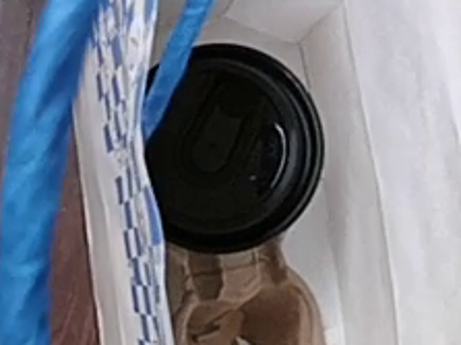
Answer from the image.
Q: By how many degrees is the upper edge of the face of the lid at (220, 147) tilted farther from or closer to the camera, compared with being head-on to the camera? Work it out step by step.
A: Normal (right, down, forward): x=-0.05, y=-0.06, z=-1.00
Result: 5 degrees farther
